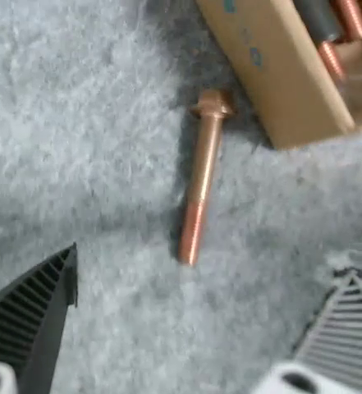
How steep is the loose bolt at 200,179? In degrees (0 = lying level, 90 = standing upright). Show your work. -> Ends: upper 218,89; lower 184,264
Axis, lower to upper (right, down, forward): [0.18, -0.98, -0.03]
Up: [0.13, -0.02, -0.99]
Result: 4 degrees
